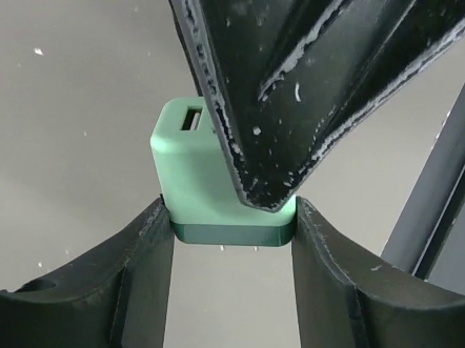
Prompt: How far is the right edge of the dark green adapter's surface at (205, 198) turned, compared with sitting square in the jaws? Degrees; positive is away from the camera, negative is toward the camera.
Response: -4

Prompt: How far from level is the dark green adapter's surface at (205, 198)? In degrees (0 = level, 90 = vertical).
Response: 42°.

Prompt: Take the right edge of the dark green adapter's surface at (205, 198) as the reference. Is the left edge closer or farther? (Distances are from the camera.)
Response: Farther.

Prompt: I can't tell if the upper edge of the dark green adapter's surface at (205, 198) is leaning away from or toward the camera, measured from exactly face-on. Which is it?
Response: Toward.

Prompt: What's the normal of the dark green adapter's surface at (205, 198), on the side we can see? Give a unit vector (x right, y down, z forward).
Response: (-0.09, 0.66, -0.75)

